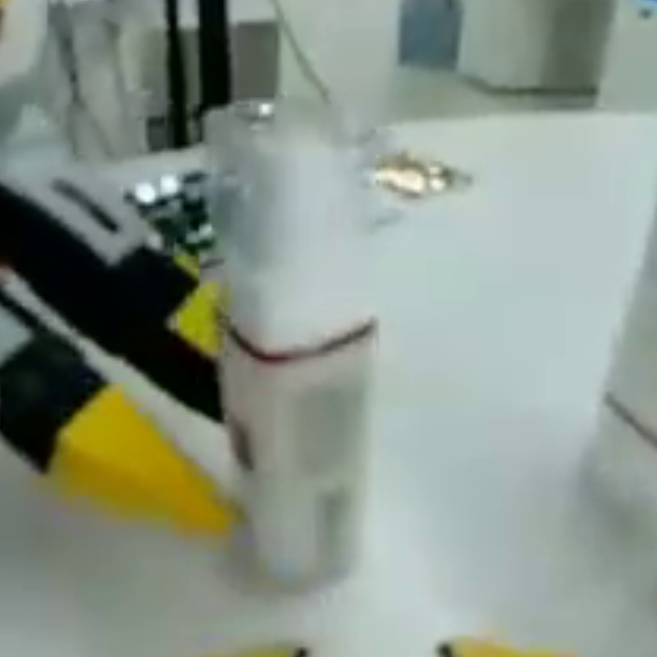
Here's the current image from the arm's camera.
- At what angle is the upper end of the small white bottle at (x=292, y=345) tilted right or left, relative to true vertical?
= Left by 1 degree
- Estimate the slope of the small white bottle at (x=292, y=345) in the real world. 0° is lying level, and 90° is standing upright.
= 88 degrees
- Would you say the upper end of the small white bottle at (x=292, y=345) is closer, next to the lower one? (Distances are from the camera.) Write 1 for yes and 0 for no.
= 1
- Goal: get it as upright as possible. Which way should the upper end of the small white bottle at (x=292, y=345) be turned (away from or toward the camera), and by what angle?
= Turn it toward the camera by 1 degree
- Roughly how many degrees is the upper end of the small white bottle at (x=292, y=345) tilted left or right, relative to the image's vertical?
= Left by 3 degrees
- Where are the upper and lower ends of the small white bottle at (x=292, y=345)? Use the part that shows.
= (x=282, y=103) and (x=309, y=587)
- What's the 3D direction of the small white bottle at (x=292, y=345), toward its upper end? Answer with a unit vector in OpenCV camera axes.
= x=-0.01, y=-0.83, z=-0.55
